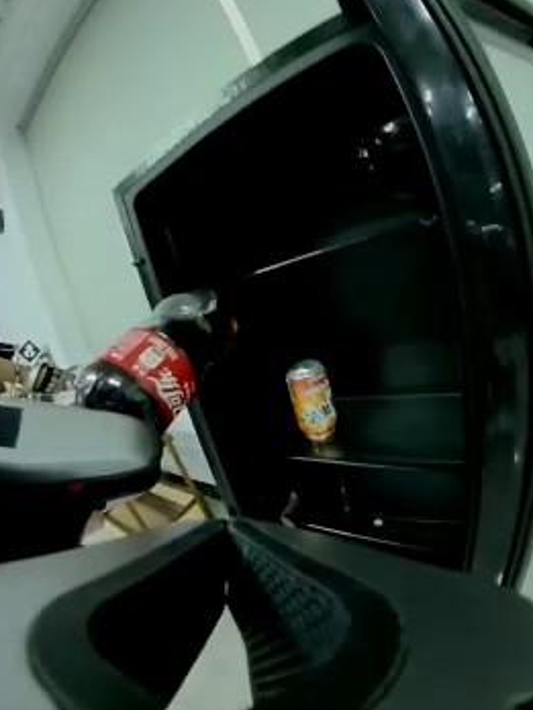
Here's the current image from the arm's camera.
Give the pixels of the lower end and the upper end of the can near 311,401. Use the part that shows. 322,441 and 301,361
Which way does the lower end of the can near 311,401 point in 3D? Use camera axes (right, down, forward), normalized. x=0.28, y=0.95, z=0.11
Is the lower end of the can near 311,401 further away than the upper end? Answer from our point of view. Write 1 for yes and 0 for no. 1
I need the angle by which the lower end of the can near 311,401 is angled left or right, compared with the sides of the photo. Right by 15°.
